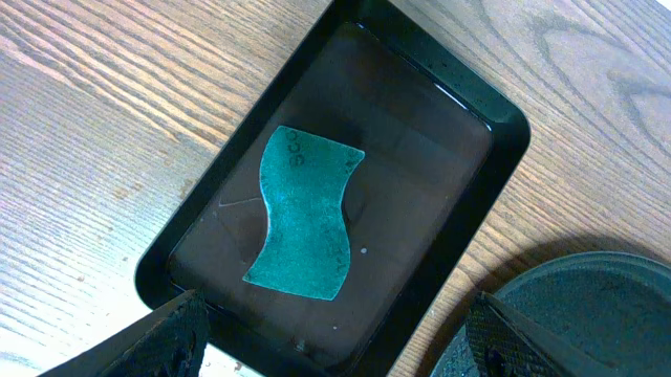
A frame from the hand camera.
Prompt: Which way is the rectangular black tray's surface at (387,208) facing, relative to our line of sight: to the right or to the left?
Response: Right.

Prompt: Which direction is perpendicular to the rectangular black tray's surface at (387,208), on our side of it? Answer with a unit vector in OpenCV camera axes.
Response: (0.17, -0.02, -0.99)

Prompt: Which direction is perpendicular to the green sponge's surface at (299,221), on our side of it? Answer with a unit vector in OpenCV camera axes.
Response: (0.16, 0.01, -0.99)

